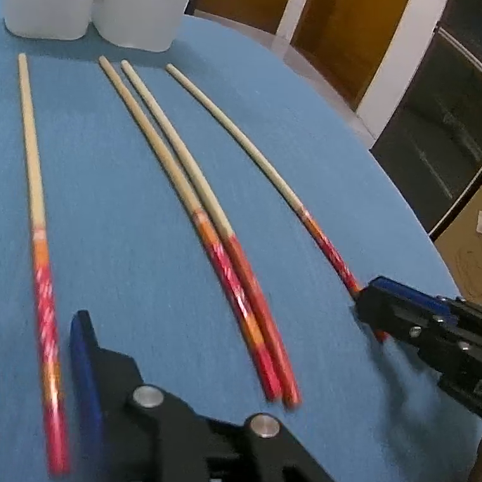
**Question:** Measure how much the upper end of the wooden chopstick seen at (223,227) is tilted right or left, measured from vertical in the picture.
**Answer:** Left by 27°

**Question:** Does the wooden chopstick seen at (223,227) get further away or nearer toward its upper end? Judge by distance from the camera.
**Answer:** Further away

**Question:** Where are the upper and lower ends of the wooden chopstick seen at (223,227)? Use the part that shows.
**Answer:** (122,60) and (296,406)

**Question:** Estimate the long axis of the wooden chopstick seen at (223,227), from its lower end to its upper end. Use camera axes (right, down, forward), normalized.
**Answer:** x=-0.42, y=-0.79, z=0.44

